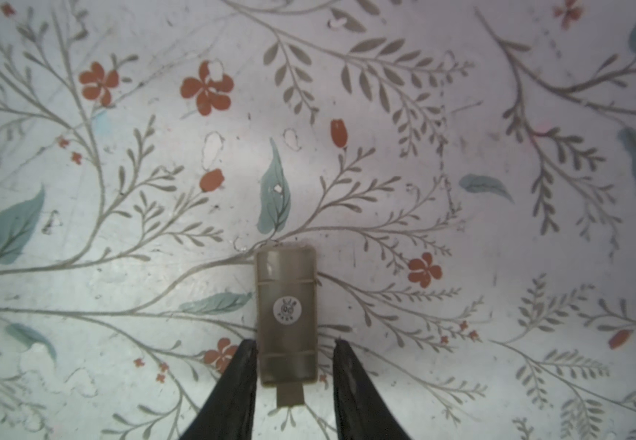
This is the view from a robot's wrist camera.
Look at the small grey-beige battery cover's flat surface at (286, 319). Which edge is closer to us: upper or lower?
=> Upper
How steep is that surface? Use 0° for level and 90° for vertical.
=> 5°
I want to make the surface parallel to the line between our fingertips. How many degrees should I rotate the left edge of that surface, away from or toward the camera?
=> Turn it away from the camera by 4°
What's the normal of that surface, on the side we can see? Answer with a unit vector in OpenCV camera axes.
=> x=0.18, y=0.10, z=-0.98
